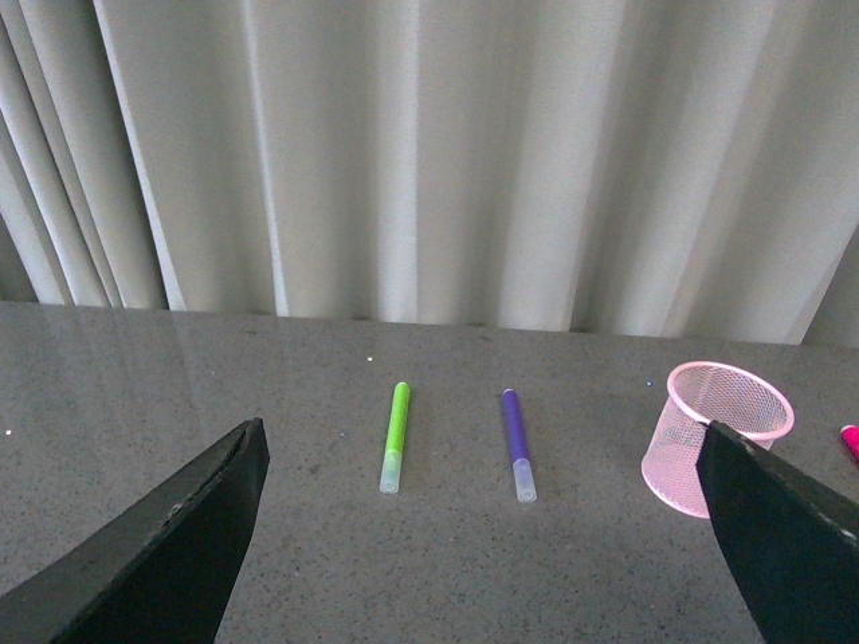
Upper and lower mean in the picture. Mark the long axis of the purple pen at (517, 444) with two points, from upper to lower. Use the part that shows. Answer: (507, 389) and (527, 501)
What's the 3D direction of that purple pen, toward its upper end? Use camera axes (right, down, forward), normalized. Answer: [0.01, -0.52, 0.86]
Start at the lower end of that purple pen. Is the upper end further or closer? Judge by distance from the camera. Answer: further
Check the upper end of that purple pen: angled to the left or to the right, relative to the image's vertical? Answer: to the left
